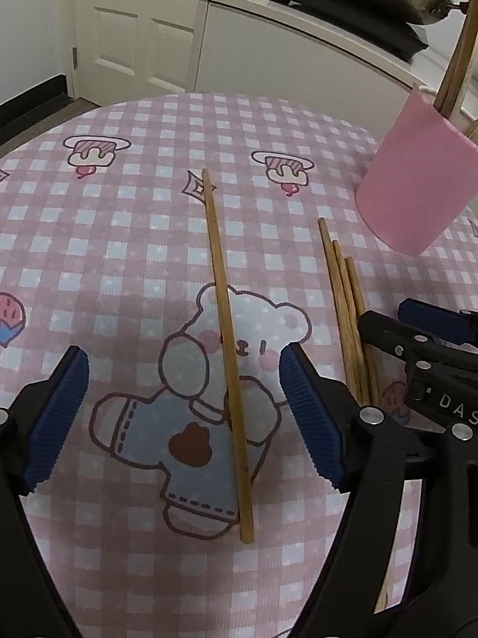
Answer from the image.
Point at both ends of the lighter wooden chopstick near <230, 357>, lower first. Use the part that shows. <248, 543> and <204, 168>
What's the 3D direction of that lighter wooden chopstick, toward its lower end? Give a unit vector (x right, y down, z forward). [0.14, 0.91, -0.38]
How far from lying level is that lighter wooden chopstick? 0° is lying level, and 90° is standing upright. 0 degrees
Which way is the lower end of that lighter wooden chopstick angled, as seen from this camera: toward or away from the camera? toward
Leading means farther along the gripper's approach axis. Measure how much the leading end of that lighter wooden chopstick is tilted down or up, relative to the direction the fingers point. up by 41 degrees
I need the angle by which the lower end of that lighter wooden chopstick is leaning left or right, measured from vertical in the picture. right by 7 degrees
